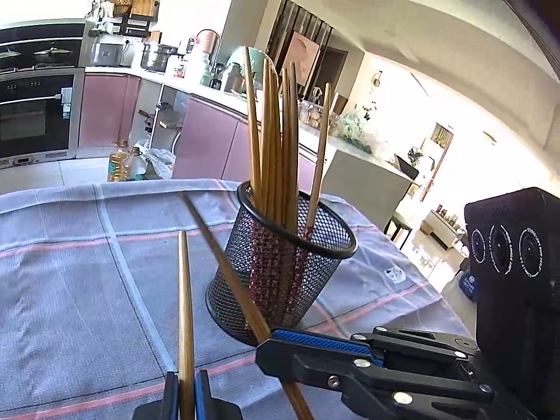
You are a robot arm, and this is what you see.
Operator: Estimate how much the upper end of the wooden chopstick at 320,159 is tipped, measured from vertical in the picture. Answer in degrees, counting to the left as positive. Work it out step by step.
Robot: Ends: upper 328,83; lower 307,235
Result: -8
